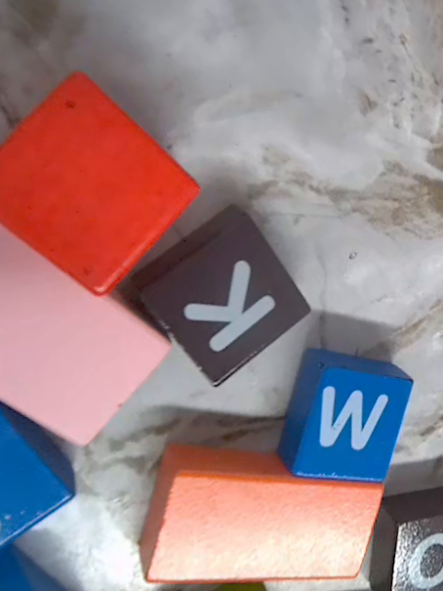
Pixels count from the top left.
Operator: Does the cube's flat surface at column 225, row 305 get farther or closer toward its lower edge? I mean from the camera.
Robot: farther
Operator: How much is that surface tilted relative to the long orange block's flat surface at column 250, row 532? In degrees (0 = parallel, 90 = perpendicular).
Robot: 1 deg
